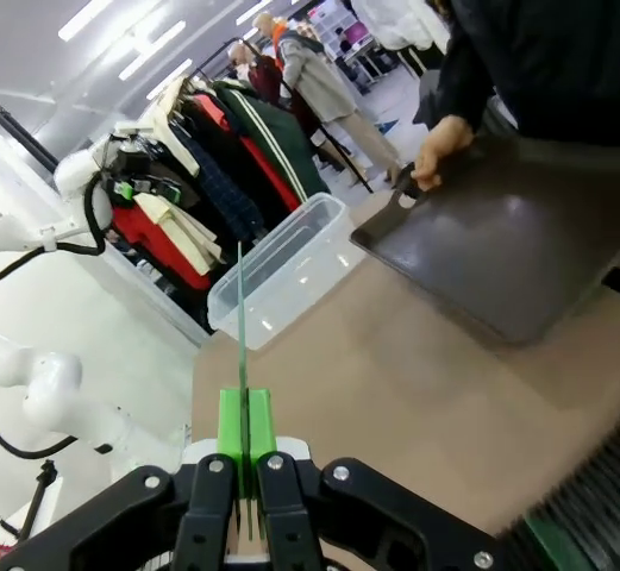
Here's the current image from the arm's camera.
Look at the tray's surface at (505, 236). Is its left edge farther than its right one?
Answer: Yep
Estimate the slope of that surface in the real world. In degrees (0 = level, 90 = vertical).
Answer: 3°
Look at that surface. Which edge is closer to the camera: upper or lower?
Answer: Lower
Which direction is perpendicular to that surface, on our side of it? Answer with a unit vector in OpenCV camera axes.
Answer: x=-0.62, y=-0.65, z=-0.43
